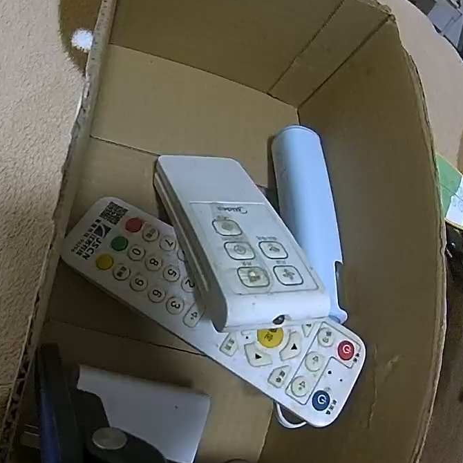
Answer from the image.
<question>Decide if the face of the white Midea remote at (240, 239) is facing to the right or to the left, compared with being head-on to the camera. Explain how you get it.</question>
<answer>Normal (right, down, forward): x=0.26, y=-0.76, z=-0.59
Result: Right</answer>
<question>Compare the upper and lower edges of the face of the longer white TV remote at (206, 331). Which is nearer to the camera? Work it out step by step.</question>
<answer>Normal (right, down, forward): x=0.09, y=-0.54, z=-0.84
Result: Lower</answer>
